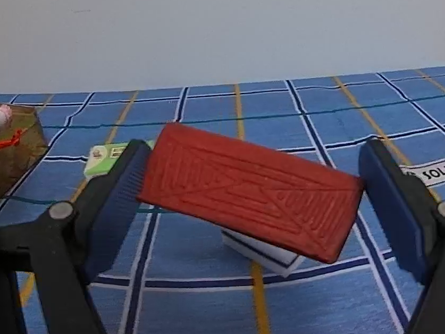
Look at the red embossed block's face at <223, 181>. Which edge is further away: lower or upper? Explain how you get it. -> Normal (right, down, forward): [-0.12, -0.29, -0.95]
Result: The upper edge
